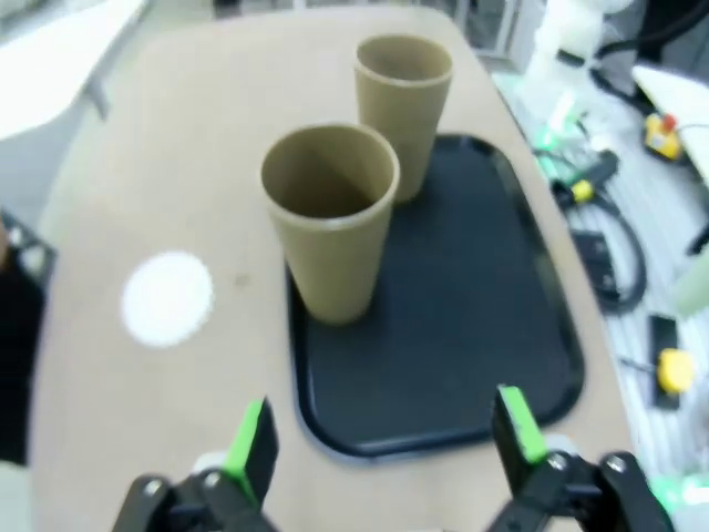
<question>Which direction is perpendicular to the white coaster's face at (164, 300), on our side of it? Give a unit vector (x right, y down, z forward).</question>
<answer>x=0.00, y=-0.49, z=-0.87</answer>
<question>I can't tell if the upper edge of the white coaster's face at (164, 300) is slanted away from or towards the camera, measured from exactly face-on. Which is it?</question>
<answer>away</answer>
